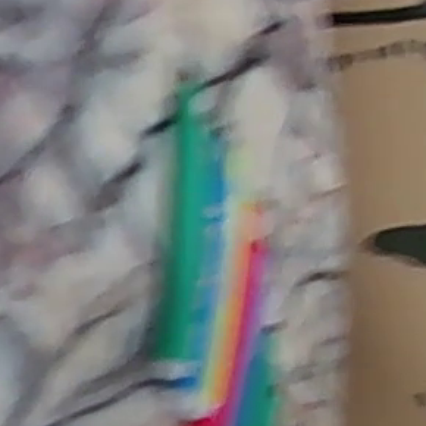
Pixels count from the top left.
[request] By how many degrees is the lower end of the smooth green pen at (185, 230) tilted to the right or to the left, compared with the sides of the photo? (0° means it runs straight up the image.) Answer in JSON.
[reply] {"direction": "left", "degrees": 4}
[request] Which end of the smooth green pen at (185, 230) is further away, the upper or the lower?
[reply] Upper.
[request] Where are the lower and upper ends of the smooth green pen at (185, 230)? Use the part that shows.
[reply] (169, 378) and (191, 82)
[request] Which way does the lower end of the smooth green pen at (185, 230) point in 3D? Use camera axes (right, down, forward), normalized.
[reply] [-0.09, 0.98, -0.20]
